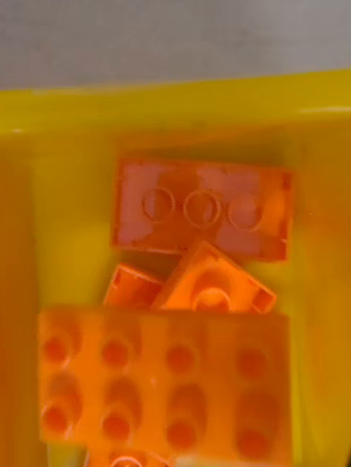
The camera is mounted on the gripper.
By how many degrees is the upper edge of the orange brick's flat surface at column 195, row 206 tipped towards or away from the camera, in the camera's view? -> towards by 1°
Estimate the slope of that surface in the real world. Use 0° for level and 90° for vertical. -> 0°
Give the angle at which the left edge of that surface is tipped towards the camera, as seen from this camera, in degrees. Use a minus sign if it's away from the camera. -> 2
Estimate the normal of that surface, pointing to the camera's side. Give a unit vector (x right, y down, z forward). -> [0.00, 0.07, -1.00]
